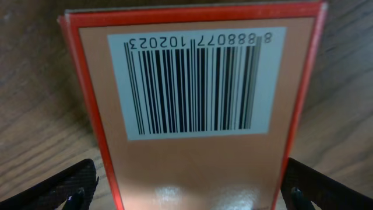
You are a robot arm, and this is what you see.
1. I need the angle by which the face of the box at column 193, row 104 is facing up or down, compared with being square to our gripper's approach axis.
0°
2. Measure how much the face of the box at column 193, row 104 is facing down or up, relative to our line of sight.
25° down
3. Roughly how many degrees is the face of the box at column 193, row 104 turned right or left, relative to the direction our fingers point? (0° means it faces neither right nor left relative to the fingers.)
3° right
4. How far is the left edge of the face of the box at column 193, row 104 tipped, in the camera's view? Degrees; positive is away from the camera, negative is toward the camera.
-6
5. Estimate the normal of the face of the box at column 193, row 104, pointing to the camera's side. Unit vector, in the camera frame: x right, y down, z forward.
(0.05, 0.42, -0.91)
